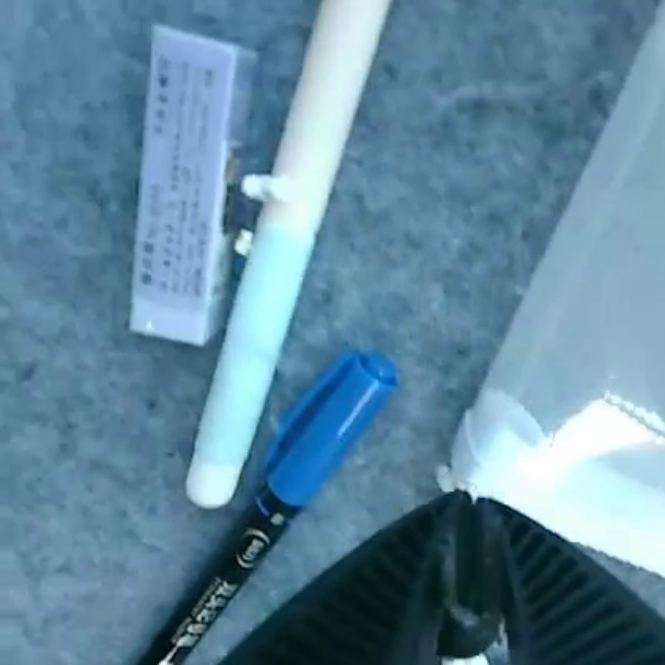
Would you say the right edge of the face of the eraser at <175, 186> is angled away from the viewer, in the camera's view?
no
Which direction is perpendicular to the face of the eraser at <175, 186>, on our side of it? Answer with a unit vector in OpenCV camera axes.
(-0.19, 0.26, -0.95)
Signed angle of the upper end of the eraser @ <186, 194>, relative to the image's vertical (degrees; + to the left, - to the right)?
-5
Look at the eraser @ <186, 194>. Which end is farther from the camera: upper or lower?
lower
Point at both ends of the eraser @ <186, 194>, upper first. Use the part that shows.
<199, 36> and <175, 342>
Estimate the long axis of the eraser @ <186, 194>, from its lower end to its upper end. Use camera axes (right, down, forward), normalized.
(0.14, -0.95, -0.29)
